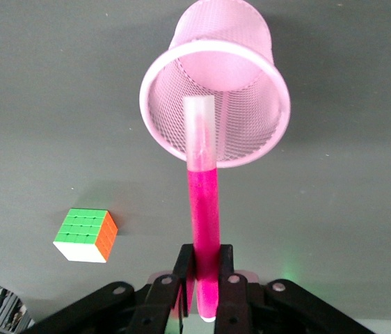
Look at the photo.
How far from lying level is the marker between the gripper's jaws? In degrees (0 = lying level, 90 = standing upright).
28 degrees
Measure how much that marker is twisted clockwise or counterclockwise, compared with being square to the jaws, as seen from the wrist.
1 degree CCW
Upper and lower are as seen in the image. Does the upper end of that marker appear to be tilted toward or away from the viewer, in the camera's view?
toward
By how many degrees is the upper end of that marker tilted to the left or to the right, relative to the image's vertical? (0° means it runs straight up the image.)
4 degrees left
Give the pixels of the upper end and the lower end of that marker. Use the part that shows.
(196, 95) and (211, 321)
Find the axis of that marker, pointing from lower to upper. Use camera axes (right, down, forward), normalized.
(-0.07, -0.95, -0.30)
